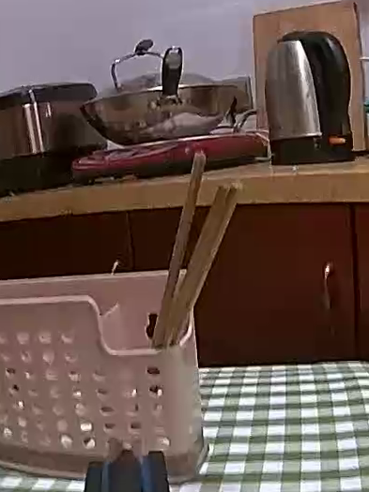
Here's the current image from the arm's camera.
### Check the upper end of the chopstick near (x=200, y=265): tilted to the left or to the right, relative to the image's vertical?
Right.

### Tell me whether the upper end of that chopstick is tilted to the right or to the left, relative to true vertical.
Right.

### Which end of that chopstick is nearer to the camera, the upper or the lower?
Upper.

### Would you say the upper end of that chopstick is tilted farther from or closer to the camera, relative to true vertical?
Closer.

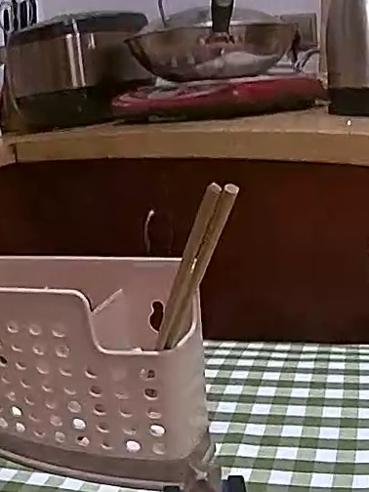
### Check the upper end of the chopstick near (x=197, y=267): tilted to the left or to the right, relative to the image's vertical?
Right.

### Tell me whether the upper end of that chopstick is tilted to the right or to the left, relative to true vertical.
Right.

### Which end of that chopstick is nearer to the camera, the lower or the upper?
Upper.

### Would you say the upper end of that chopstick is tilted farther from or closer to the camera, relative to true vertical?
Closer.

